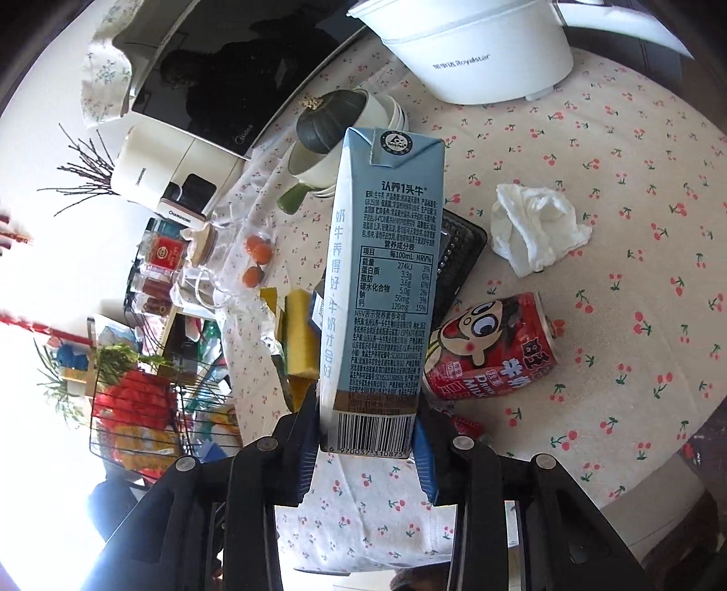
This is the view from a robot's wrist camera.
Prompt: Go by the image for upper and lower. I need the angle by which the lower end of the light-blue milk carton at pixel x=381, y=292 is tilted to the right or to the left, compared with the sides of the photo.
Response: left by 5 degrees

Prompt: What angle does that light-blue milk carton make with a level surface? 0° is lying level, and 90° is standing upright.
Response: 17 degrees

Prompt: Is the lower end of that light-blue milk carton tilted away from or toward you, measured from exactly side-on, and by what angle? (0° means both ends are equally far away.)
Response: away by 4 degrees

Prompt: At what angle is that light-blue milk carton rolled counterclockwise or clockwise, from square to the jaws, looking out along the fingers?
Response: CW by 4 degrees

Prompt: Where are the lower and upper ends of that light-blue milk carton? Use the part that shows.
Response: x=365, y=456 and x=393, y=129

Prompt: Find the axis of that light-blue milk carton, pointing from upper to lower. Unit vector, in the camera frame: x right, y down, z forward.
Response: (-0.08, 1.00, 0.06)

